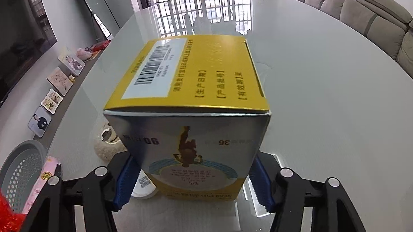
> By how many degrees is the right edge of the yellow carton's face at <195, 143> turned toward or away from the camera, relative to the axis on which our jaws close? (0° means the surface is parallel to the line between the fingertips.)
5 degrees toward.
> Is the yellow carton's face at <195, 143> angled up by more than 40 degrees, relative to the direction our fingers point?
No.
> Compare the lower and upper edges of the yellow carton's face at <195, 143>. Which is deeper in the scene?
Lower.
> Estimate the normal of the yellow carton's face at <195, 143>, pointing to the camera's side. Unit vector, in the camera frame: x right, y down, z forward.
x=-0.03, y=0.75, z=-0.67
